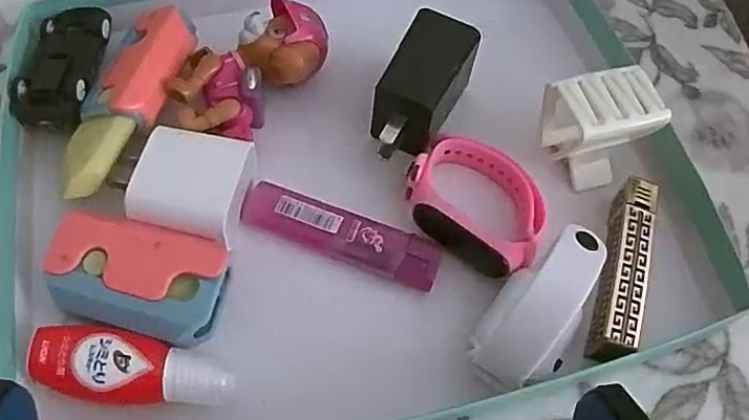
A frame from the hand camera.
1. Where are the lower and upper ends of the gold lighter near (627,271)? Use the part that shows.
(610,364) and (638,177)
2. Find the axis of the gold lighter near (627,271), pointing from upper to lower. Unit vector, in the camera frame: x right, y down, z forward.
(-0.33, 0.80, -0.51)
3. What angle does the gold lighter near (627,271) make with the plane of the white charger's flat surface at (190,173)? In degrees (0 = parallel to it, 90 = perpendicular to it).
0 deg
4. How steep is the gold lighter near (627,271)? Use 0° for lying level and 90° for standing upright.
0 deg
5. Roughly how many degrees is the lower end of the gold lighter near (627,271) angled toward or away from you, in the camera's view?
toward me by 32 deg
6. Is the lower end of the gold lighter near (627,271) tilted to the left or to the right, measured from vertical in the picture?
to the left
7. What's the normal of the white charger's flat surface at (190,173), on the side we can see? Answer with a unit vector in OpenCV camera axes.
(0.10, -0.50, -0.86)
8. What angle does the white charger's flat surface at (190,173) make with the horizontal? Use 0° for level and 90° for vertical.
0 deg
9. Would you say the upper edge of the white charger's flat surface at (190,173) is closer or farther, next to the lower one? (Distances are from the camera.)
farther
